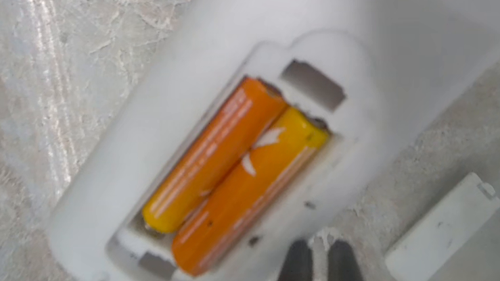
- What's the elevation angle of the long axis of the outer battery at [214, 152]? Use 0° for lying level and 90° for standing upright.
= 23°
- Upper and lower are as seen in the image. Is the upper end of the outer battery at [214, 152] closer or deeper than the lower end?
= closer
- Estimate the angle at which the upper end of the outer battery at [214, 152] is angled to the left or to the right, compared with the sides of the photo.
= to the right by 39°
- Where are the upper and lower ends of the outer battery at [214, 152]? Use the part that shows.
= [270, 84] and [151, 230]
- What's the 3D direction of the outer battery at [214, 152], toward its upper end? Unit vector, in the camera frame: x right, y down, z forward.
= [0.54, -0.59, -0.60]
